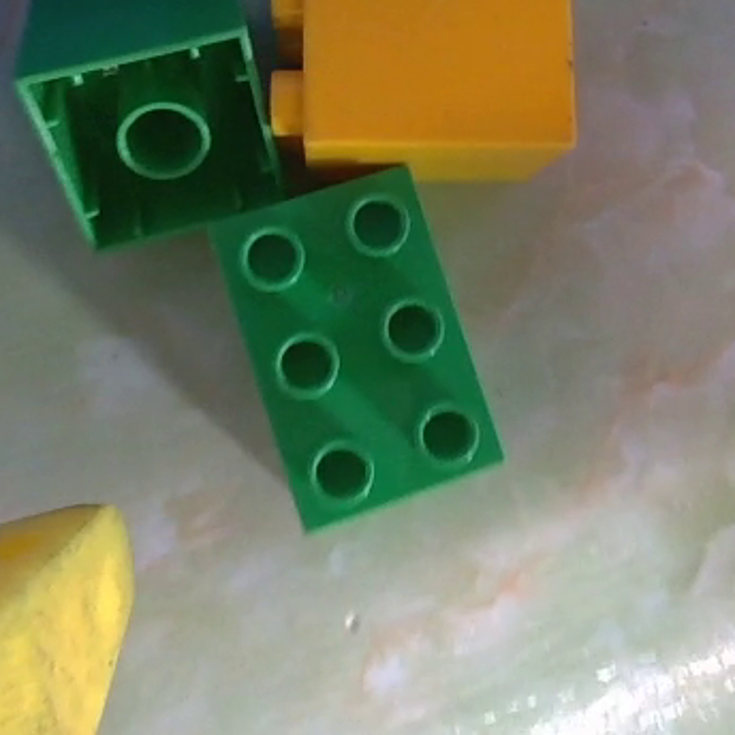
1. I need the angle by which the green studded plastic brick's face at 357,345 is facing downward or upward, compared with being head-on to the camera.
downward by 3 degrees
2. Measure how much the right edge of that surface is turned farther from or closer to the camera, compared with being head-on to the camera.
farther from the camera by 1 degree
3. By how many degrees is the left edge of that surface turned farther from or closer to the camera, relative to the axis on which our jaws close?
closer to the camera by 7 degrees
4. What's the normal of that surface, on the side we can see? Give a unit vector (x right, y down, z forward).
x=0.03, y=0.07, z=-1.00
